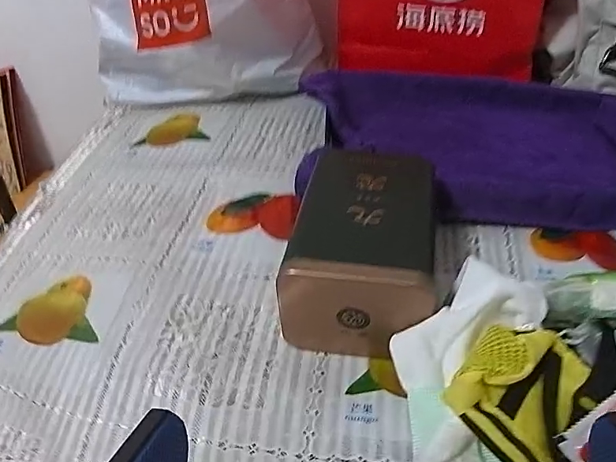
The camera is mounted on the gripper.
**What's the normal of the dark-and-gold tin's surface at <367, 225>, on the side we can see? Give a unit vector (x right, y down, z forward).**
x=-0.05, y=-0.76, z=-0.65

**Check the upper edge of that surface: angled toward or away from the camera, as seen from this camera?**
away from the camera

